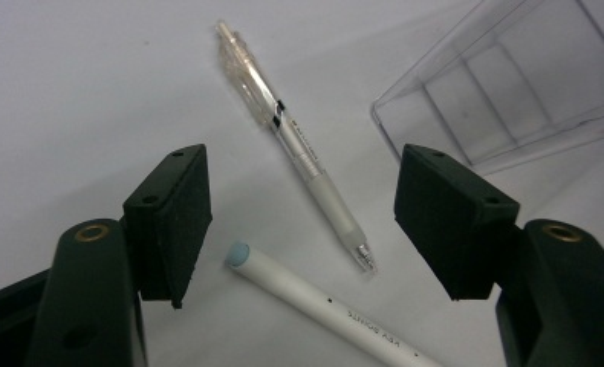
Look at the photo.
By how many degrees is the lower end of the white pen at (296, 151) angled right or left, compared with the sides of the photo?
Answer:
34 degrees right
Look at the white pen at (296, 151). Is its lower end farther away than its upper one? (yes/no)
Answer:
no
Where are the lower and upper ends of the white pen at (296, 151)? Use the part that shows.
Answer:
(377, 270) and (212, 26)
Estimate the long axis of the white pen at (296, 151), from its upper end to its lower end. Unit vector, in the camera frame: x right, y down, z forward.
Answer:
x=0.55, y=0.83, z=-0.09
